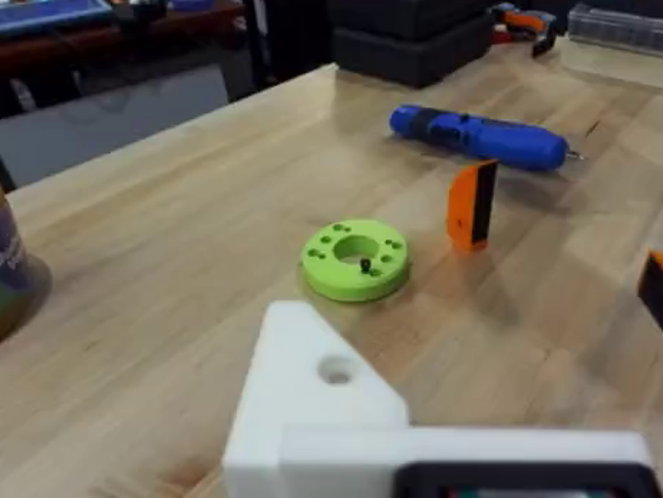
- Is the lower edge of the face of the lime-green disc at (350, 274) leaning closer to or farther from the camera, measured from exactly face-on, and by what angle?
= 48° closer.
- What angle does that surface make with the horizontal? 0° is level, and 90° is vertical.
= 1°.
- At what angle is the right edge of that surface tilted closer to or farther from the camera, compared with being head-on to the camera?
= 6° closer.
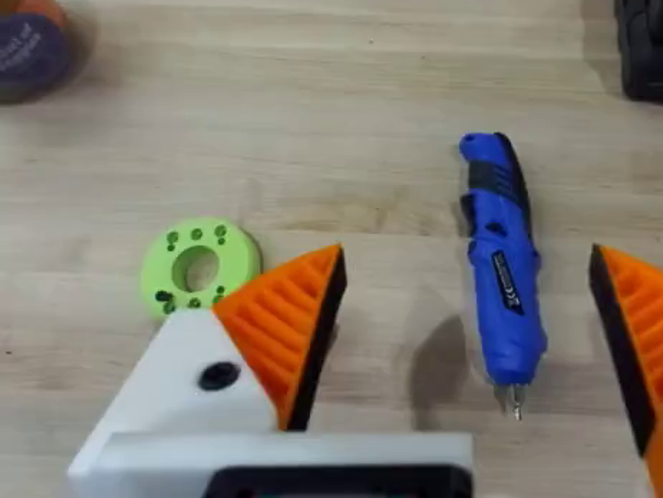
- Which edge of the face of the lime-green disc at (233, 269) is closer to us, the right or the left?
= Right.
